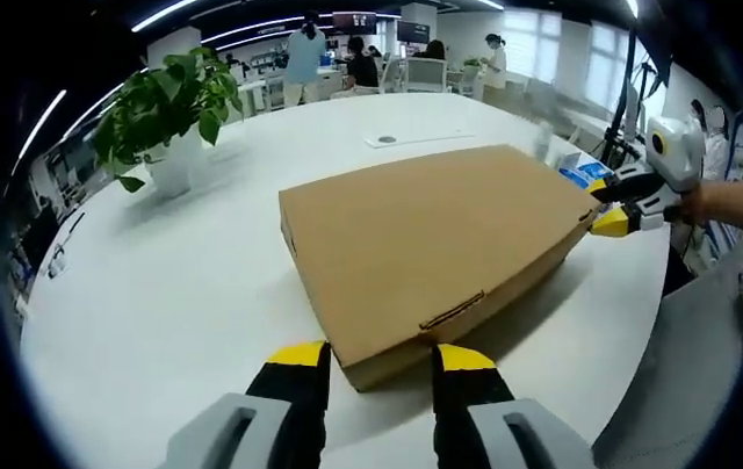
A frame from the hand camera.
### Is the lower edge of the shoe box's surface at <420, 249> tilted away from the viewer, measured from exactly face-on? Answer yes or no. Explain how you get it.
Normal (right, down, forward): x=-0.04, y=-0.72, z=-0.69
Result: No.

